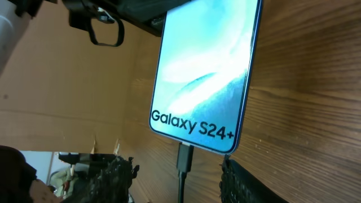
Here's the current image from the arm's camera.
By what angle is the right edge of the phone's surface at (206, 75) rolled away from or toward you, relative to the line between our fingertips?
toward by 33 degrees
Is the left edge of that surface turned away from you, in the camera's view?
yes
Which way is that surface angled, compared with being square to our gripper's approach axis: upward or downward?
up
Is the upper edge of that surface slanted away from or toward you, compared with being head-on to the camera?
away
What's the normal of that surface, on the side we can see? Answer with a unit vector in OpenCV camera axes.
(-0.54, -0.08, -0.84)
